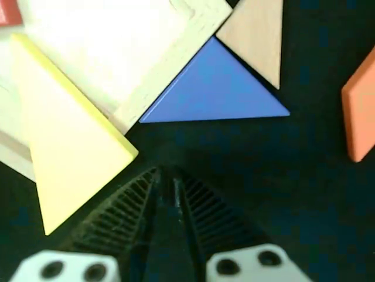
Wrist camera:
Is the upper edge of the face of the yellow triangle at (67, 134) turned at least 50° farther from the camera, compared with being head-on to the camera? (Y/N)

N

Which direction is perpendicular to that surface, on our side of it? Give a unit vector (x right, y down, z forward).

[-0.06, 0.43, -0.90]

